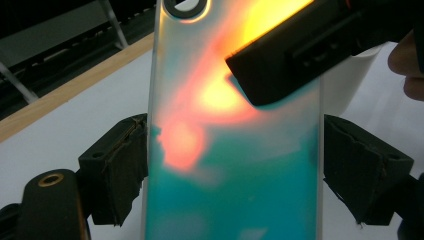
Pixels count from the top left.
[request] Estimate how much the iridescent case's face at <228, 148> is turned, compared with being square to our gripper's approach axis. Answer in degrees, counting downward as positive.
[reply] -20
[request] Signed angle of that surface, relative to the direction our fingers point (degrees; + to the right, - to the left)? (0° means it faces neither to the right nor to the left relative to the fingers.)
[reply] 1
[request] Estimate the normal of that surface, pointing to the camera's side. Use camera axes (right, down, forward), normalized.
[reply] x=0.01, y=-0.04, z=-1.00
